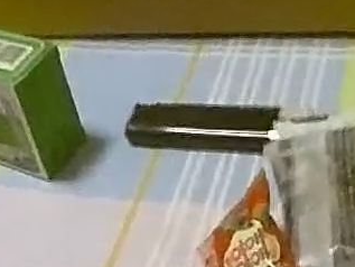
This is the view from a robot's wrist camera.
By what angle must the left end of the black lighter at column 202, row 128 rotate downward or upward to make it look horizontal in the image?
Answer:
Turn it down by 2 deg
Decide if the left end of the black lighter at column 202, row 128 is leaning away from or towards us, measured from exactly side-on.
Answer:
Away
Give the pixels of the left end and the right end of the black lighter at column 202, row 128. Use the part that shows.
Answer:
column 125, row 125 and column 280, row 131
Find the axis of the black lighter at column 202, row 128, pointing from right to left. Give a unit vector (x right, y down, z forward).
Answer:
x=-0.96, y=-0.04, z=0.27
